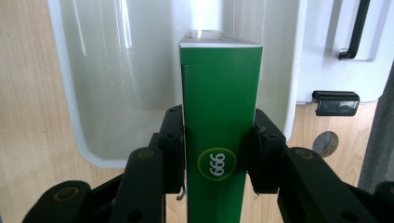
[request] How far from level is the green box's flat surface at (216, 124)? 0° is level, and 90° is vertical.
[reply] 6°
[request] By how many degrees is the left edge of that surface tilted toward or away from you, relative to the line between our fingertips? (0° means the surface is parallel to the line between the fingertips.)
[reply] 3° toward
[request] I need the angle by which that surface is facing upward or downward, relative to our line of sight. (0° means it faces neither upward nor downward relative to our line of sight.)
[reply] 23° down
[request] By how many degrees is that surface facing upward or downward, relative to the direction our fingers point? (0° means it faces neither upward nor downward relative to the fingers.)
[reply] 1° down
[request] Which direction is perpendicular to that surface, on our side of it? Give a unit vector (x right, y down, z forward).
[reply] (0.07, 0.33, -0.94)
